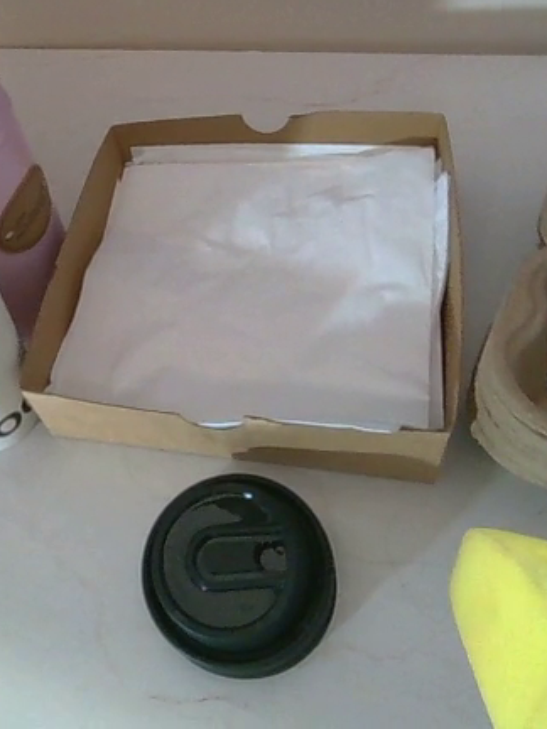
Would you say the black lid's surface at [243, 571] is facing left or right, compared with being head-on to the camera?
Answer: left
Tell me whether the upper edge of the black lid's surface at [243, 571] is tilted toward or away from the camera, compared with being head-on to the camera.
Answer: away from the camera
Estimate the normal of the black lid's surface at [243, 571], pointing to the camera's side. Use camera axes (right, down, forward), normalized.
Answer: x=-0.22, y=-0.51, z=-0.83
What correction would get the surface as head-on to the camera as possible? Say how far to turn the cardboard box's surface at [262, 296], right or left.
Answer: turn it right by 8°
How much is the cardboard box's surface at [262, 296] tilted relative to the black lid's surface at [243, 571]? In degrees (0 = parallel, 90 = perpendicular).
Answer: 7°
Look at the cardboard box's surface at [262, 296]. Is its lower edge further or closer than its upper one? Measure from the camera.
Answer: closer
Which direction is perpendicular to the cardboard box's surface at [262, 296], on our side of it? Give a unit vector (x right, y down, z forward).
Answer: x=-0.10, y=-0.49, z=-0.87
